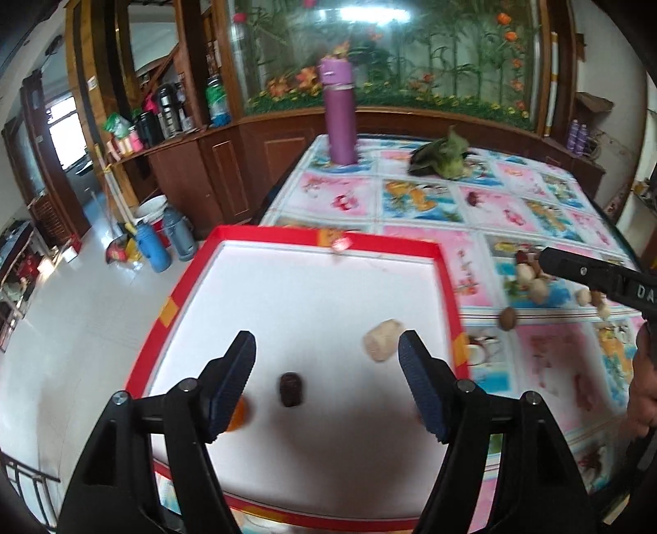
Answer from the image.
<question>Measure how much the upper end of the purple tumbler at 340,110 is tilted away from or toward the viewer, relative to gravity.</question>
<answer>2° toward the viewer.</answer>
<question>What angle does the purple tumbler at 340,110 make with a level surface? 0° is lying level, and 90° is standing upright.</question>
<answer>85°.</answer>
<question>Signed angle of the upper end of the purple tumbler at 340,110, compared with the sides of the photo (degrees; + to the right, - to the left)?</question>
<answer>-5</answer>
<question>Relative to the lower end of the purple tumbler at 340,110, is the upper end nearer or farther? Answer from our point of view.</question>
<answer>Nearer.</answer>
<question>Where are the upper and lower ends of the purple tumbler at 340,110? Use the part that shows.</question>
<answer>334,57 and 344,165</answer>
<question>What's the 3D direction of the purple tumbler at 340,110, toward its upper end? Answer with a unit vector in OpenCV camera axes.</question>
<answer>[-0.09, -0.69, -0.72]</answer>
